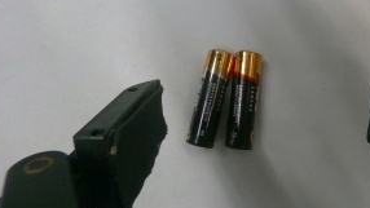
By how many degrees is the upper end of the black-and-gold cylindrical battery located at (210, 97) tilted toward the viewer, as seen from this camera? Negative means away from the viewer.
-4
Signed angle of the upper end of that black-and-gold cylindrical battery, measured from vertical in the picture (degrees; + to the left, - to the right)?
-15
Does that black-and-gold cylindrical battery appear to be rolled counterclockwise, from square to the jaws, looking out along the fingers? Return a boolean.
False
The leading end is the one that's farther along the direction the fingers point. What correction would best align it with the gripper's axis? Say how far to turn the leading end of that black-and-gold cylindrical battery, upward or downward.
Turn it downward by 63 degrees.
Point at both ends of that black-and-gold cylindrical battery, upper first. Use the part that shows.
(223, 50) and (197, 145)
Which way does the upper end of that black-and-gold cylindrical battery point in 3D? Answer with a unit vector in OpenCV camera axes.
x=0.27, y=-0.96, z=0.03
